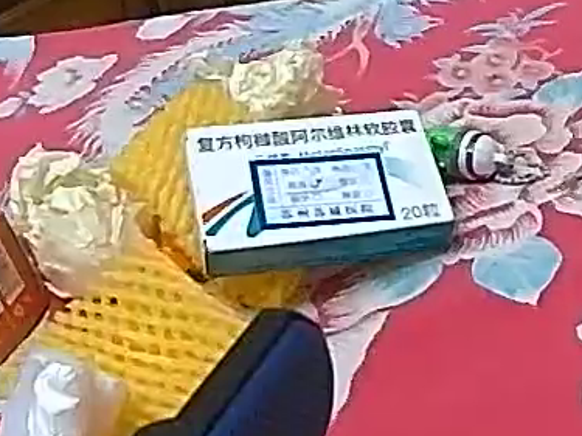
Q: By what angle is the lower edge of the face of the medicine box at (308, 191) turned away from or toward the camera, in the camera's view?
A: 34 degrees toward
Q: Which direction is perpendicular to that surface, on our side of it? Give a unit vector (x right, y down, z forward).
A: (0.08, -0.53, -0.84)
